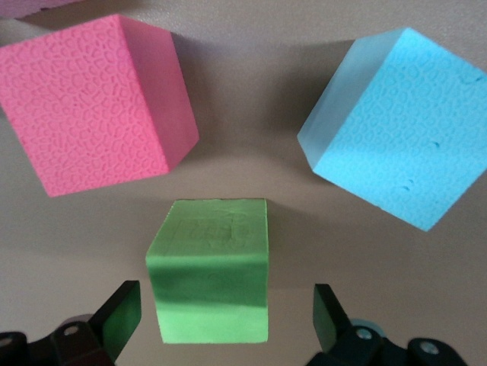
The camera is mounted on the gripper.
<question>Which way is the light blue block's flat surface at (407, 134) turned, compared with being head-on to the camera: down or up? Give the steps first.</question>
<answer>Normal (right, down, forward): x=-0.07, y=0.38, z=-0.92
Result: down</answer>
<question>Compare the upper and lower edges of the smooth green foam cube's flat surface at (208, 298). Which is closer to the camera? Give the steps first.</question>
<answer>Normal (right, down, forward): x=-0.06, y=0.38, z=-0.92
Result: upper</answer>
